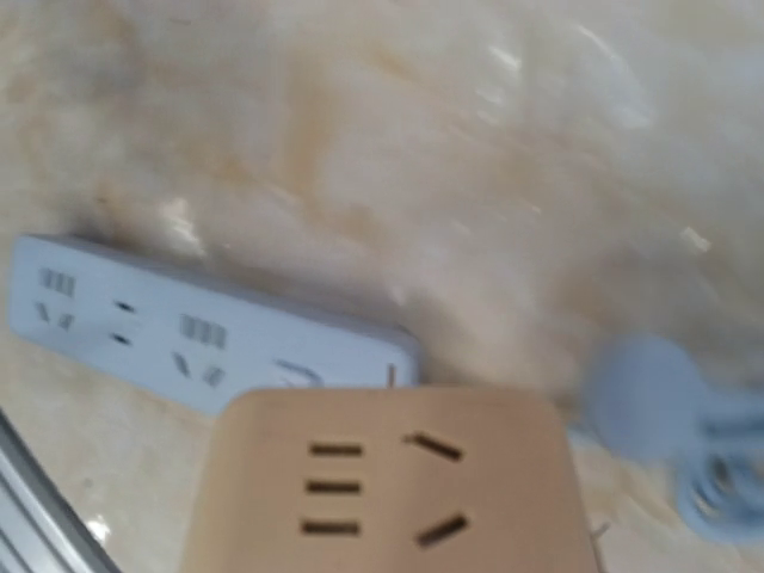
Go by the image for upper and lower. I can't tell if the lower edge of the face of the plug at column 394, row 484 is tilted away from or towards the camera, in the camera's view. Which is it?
towards the camera
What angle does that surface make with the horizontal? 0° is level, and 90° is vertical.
60°
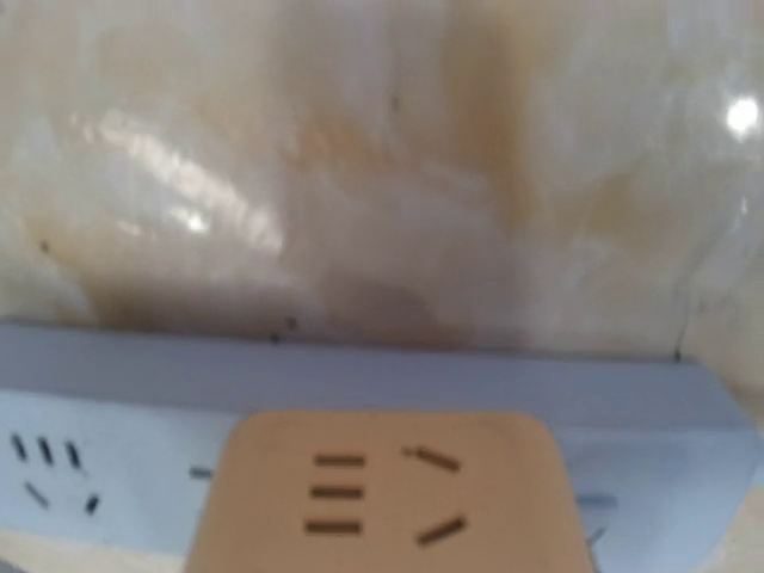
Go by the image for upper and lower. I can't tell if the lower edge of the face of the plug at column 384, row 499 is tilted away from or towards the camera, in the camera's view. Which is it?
towards the camera
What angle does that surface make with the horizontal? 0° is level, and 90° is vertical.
90°
